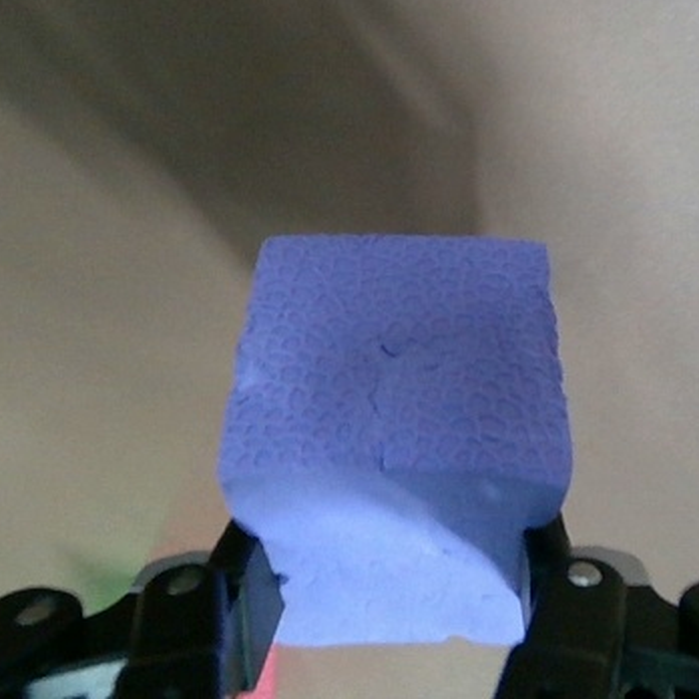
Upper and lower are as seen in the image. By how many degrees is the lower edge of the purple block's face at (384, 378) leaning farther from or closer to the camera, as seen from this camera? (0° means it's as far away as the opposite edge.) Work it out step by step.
Normal (right, down, forward): [-0.09, -0.64, -0.76]
Result: closer by 38°

